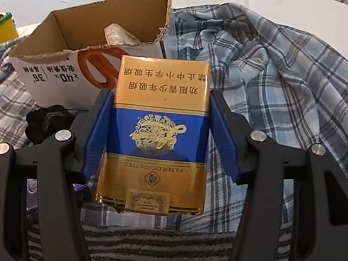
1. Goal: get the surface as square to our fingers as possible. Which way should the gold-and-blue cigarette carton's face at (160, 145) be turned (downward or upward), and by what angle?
Turn it downward by 45°.
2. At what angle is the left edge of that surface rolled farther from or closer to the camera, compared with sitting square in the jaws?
Farther from the camera by 3°.
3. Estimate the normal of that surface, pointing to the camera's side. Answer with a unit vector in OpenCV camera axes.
[0.03, -0.10, -1.00]
